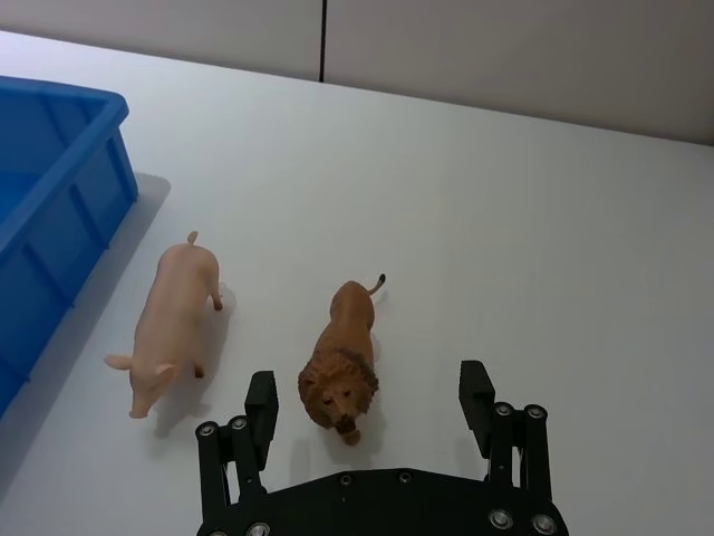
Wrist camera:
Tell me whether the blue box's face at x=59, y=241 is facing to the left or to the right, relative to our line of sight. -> to the right
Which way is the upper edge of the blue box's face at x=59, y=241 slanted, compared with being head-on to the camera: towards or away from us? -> towards us
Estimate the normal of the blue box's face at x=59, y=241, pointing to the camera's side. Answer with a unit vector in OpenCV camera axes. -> [0.98, 0.18, 0.12]
